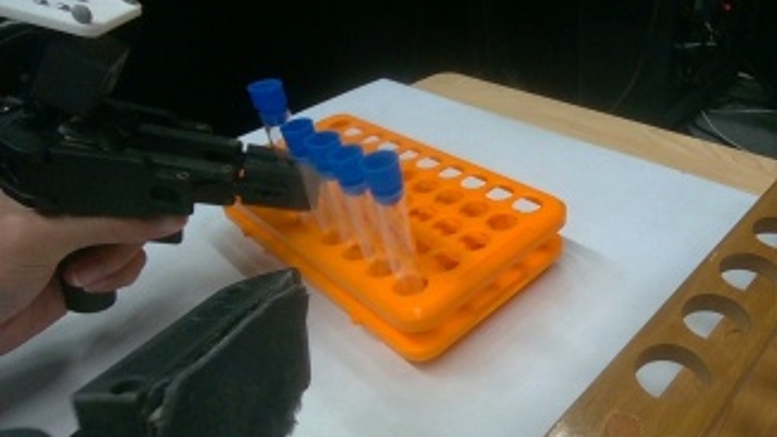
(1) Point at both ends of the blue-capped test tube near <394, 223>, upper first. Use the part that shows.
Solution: <379, 151> and <408, 294>
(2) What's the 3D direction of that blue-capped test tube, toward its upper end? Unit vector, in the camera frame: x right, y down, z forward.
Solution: (-0.16, -0.77, -0.62)
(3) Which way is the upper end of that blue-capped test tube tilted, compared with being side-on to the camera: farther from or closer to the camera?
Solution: closer
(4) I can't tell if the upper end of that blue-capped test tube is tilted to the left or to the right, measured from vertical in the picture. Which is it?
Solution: left
